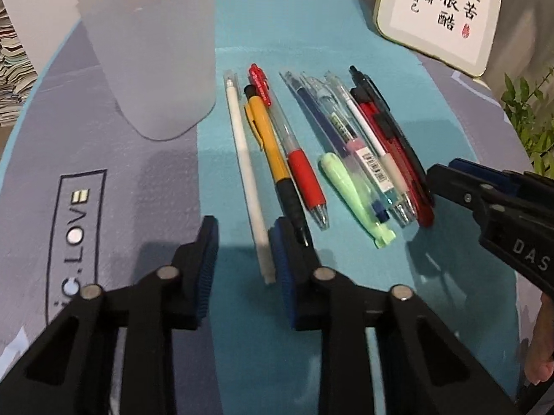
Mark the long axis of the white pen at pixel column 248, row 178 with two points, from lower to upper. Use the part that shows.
column 270, row 284 and column 227, row 72
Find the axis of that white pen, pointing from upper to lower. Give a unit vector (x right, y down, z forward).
x=0.23, y=0.92, z=-0.31
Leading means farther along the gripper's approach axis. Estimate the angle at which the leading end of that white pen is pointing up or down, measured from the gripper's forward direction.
44° up
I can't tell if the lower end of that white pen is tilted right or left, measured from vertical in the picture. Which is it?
right
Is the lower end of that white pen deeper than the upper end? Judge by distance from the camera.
nope
